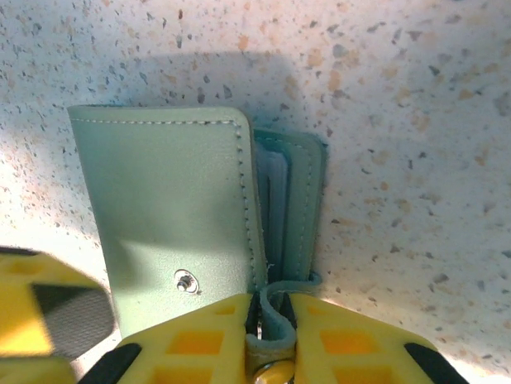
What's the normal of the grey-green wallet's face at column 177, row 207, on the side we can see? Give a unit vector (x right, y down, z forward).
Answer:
(-0.45, 0.35, -0.83)
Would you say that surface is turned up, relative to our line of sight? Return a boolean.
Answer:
false
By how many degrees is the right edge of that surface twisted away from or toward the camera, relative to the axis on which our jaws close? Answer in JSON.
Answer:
{"direction": "toward", "degrees": 24}
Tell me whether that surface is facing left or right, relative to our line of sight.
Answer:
left
